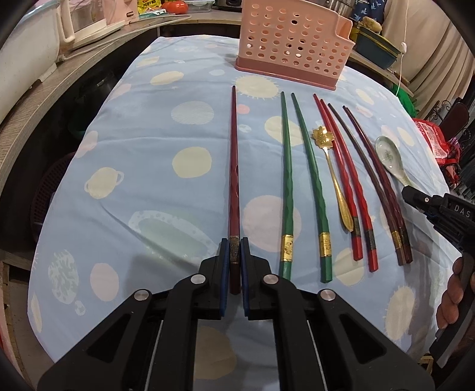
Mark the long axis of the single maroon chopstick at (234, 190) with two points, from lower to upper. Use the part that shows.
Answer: (235, 294) and (233, 86)
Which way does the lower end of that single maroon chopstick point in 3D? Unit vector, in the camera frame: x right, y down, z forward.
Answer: [0.02, 0.88, -0.48]
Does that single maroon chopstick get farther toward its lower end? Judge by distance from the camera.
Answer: No
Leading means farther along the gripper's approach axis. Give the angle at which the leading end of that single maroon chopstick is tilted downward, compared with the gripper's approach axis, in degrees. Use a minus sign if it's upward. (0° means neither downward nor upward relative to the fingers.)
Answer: -46
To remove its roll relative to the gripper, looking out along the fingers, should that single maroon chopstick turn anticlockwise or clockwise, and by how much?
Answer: Turn it 1 degree clockwise
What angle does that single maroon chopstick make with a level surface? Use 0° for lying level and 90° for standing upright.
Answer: 2 degrees
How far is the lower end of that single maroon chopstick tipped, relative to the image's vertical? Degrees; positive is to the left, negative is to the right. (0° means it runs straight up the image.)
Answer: 0
